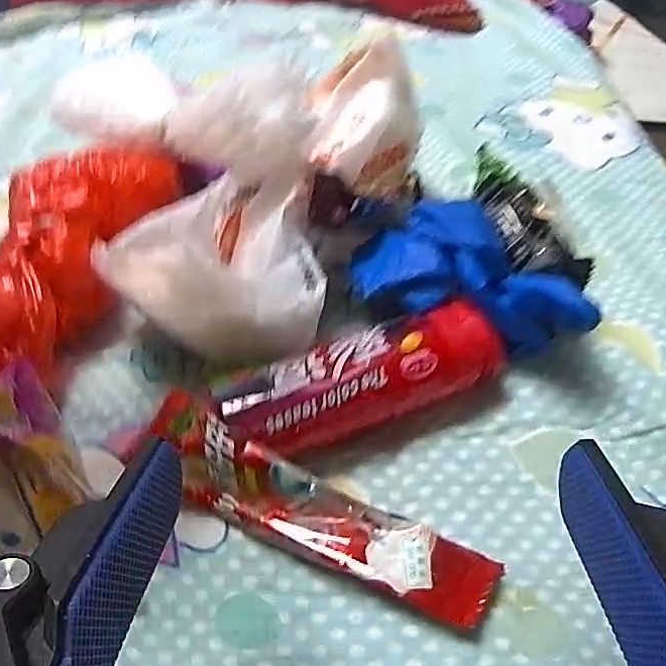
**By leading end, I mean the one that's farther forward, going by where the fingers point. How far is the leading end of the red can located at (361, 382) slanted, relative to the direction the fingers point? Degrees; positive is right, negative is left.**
66

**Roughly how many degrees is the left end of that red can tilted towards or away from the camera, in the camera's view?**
towards the camera by 18°

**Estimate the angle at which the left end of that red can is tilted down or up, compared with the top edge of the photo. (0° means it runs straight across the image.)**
down by 20°

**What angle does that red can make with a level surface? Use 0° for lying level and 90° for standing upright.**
0°

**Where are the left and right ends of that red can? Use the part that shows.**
(224, 430) and (497, 331)

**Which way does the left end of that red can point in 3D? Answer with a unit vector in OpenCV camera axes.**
[-0.91, 0.30, -0.27]

